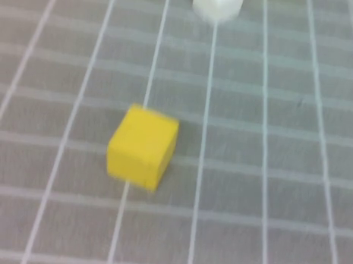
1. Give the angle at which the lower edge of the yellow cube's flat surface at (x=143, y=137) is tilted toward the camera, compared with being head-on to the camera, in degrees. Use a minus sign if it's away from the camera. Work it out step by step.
Normal (right, down, forward): (0.11, -0.54, -0.83)
Result: 32
